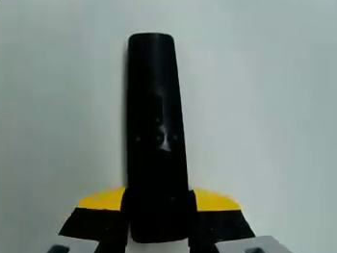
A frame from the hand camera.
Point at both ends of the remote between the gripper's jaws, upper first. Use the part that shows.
(153, 33) and (159, 242)

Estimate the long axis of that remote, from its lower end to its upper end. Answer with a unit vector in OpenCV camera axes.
x=-0.05, y=-0.96, z=0.28

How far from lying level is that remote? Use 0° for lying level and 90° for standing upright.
3°

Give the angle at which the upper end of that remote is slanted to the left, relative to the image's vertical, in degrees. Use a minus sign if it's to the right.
2

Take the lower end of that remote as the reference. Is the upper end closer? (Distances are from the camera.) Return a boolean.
false

